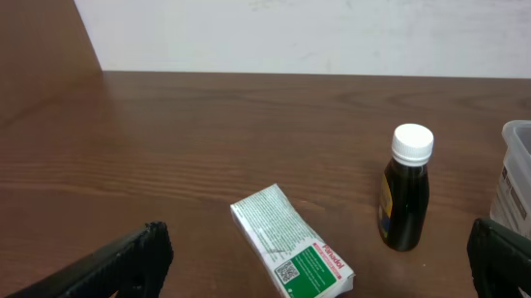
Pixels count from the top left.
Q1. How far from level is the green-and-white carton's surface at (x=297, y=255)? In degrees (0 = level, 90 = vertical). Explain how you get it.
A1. Normal (right, down, forward): x=-0.16, y=-0.72, z=-0.67
Up: x=-0.12, y=-0.80, z=-0.58
Result: 7°

